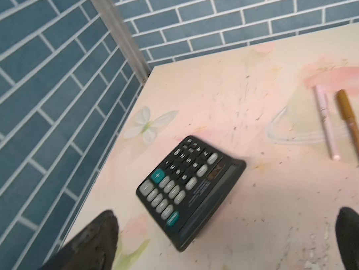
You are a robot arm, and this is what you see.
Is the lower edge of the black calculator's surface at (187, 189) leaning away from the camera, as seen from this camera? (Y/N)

N

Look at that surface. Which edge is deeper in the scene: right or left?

Left

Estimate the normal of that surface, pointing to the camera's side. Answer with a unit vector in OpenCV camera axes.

(-0.45, -0.69, -0.57)

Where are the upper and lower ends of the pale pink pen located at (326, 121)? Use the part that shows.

(318, 84) and (335, 160)

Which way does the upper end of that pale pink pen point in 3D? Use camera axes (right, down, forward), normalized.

(0.26, -0.81, 0.54)

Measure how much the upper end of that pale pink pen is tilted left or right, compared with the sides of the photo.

13 degrees left

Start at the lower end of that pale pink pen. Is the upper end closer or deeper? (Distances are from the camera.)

Deeper

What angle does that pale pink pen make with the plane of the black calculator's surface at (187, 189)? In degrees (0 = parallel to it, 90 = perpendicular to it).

8 degrees

